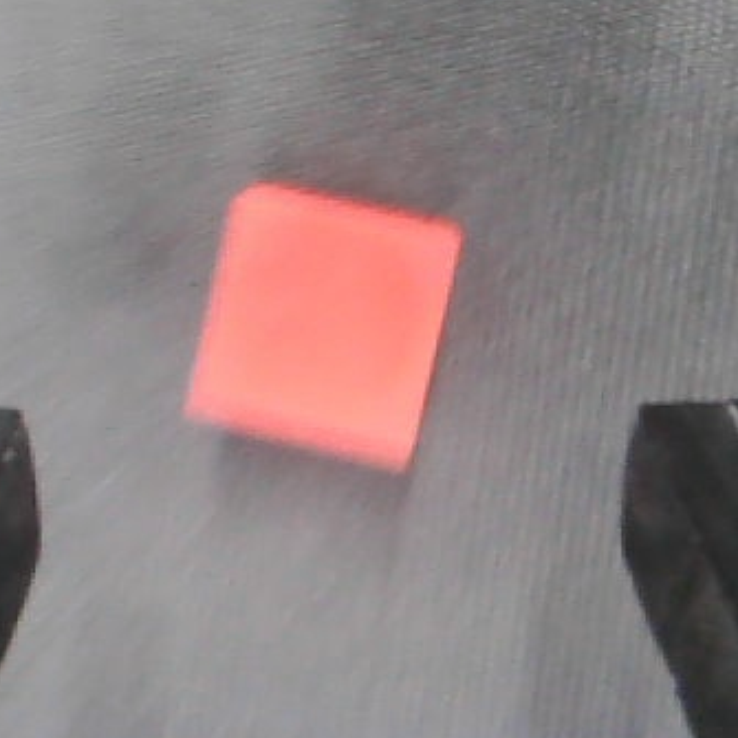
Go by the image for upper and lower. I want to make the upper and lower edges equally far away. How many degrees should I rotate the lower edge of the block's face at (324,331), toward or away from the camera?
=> turn it toward the camera by 5 degrees
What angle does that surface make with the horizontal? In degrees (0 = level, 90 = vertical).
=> 6 degrees
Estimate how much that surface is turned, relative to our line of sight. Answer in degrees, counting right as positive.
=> -7
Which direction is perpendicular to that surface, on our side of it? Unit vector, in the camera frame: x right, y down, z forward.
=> (-0.08, 0.12, -0.99)
